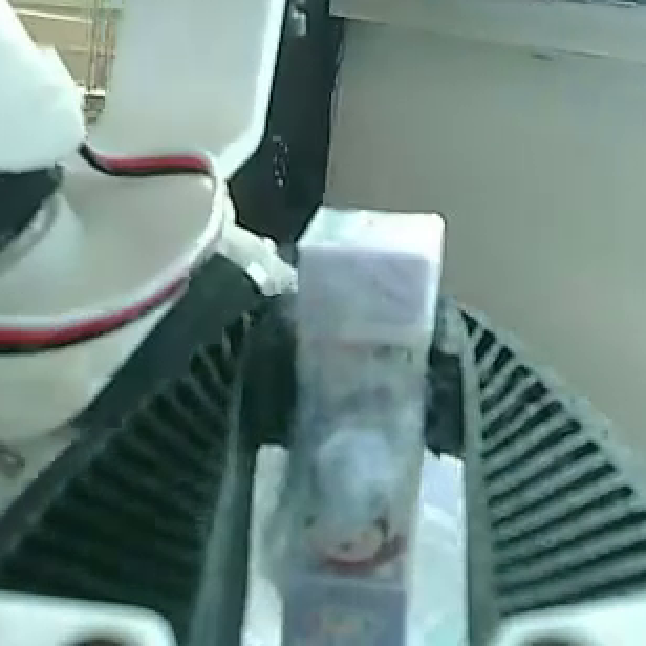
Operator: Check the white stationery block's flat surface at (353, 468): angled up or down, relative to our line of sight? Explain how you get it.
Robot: Normal (right, down, forward): (-0.22, 0.32, -0.92)
Result: down
